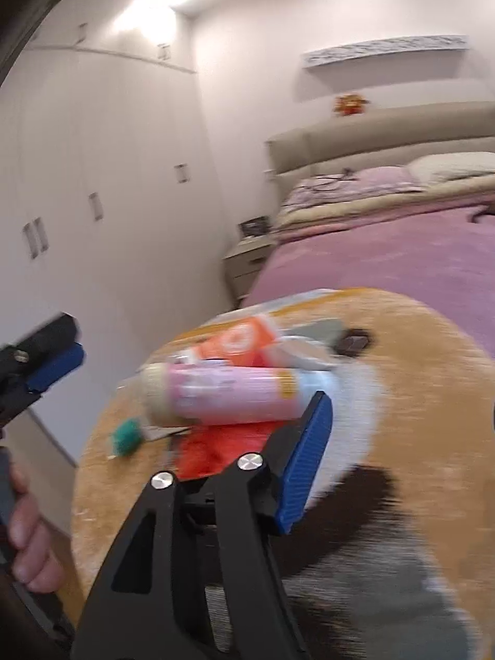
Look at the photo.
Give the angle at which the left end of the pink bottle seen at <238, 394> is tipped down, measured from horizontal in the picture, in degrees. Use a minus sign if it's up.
0
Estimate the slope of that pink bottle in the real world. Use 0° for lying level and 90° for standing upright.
34°
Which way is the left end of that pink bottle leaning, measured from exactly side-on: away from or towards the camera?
towards the camera
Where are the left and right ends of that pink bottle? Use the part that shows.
<141, 392> and <338, 392>
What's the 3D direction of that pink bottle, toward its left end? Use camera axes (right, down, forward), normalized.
(-0.97, -0.07, -0.23)
